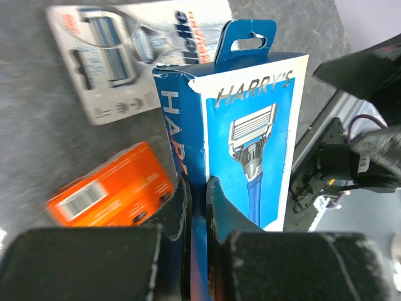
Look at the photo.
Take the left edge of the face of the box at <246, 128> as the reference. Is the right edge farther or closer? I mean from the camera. Farther.
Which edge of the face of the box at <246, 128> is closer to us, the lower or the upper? The upper edge.
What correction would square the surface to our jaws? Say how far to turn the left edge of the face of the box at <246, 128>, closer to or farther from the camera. Turn it 44 degrees farther from the camera.
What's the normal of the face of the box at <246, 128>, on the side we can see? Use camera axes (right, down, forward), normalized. x=0.69, y=0.33, z=-0.65
